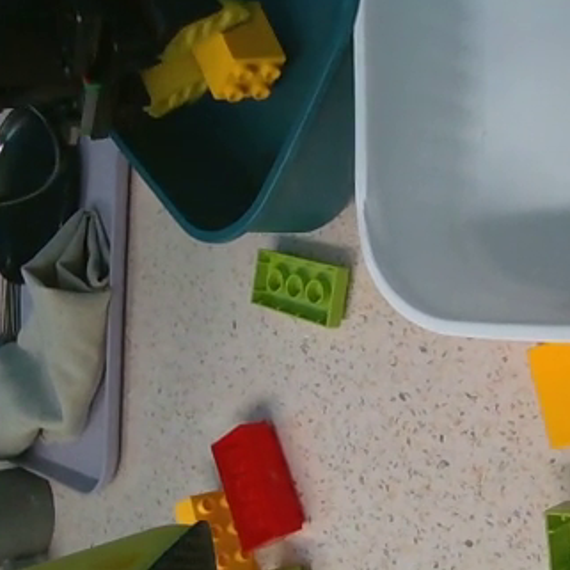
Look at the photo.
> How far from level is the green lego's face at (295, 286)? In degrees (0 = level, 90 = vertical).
1 degree
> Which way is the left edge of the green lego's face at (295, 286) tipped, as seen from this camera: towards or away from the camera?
away from the camera
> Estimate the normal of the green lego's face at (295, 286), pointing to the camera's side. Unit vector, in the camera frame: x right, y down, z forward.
[-0.75, -0.01, -0.66]
